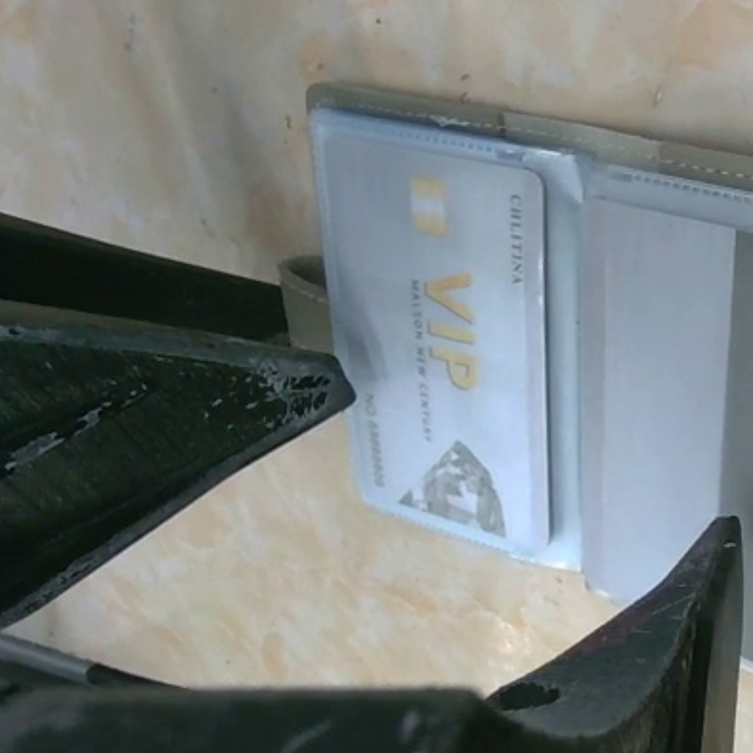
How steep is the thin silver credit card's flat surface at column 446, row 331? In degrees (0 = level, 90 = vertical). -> 3°.
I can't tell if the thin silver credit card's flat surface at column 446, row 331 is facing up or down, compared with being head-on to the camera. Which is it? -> Down.
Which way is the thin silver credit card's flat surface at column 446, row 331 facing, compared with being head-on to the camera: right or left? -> Left.
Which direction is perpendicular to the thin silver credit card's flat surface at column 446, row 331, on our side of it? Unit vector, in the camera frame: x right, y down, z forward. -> x=-0.75, y=0.30, z=-0.59
